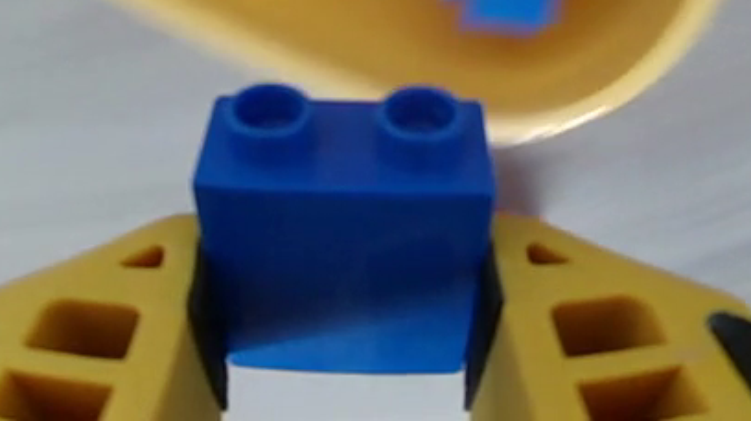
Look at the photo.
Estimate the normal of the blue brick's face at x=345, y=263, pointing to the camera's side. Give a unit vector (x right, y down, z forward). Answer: (0.00, 0.68, -0.73)
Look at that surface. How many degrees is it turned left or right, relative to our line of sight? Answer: 3° left
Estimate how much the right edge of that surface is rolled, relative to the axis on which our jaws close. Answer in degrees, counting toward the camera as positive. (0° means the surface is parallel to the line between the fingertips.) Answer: 1
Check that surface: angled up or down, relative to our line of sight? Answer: down
